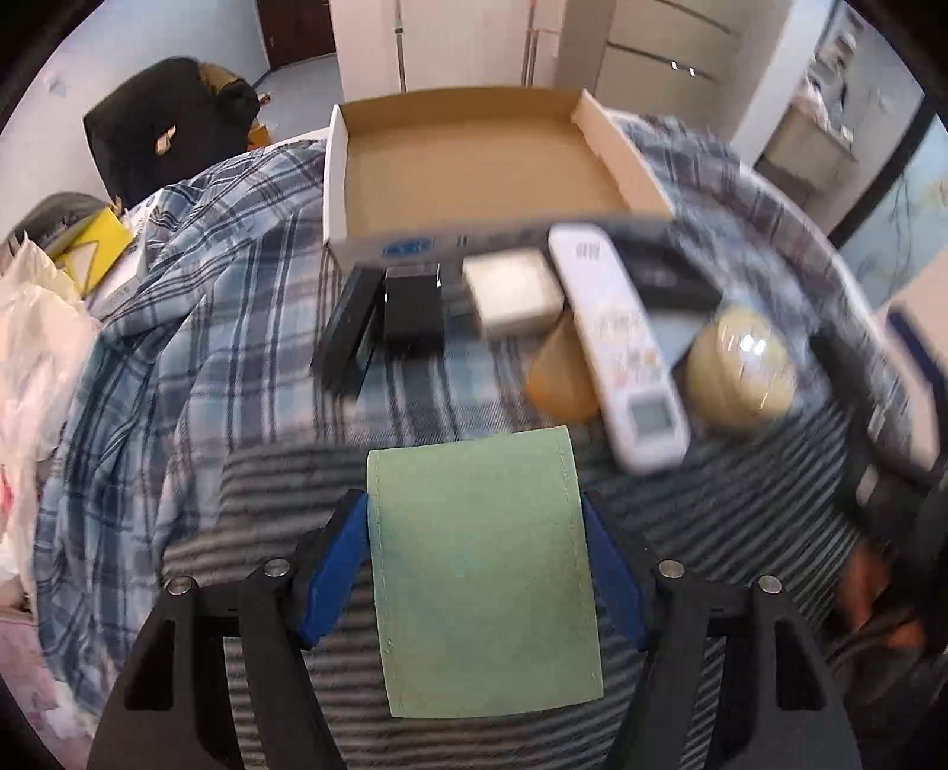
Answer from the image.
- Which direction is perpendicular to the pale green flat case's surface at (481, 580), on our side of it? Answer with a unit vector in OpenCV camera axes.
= (-0.05, -0.48, -0.87)
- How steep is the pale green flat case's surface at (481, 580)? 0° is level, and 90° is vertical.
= 7 deg
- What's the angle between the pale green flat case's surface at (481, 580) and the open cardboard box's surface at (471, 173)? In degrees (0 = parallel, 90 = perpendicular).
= 14 deg
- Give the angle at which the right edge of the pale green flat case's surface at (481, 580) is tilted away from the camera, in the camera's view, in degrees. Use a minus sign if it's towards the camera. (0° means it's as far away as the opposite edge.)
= -2
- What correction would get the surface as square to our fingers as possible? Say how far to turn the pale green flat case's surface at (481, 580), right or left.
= turn it 5 deg right
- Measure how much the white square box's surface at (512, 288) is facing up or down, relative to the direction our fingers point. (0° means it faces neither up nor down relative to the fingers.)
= 35 deg up
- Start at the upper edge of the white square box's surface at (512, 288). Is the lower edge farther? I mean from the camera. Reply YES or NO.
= NO
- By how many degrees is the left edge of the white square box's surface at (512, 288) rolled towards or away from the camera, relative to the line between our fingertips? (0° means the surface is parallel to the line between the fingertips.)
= 2 deg towards
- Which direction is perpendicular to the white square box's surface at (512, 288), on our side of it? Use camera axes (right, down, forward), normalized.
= (0.05, -0.37, -0.93)
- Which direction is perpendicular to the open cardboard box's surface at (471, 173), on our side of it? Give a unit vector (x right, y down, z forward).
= (0.06, -0.30, -0.95)
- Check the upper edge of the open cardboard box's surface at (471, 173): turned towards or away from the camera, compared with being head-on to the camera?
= away
